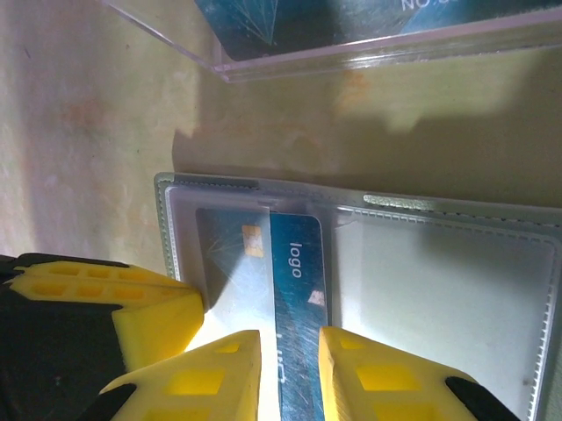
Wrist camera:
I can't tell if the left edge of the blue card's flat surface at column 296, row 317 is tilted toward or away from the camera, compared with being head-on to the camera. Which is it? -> Away.
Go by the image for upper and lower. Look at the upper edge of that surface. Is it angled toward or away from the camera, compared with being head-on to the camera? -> Toward.
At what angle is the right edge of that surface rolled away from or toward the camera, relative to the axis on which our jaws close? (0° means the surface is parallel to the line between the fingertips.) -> Toward by 31°.
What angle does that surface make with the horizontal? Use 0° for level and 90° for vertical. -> 6°.
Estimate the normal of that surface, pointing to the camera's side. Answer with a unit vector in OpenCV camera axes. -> x=-0.53, y=0.24, z=-0.81
